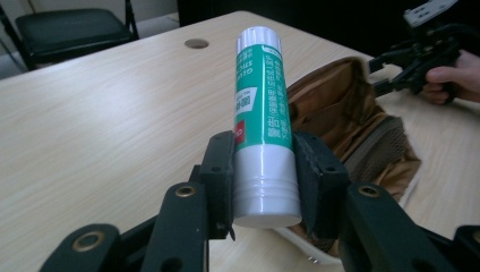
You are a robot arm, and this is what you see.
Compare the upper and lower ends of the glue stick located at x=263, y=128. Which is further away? The upper end.
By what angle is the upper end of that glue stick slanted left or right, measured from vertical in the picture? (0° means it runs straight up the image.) 3 degrees left.
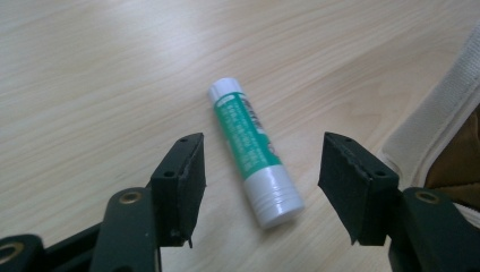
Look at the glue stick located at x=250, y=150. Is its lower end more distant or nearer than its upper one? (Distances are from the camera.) Nearer.
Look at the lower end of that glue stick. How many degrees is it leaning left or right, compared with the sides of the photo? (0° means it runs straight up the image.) 25 degrees right.
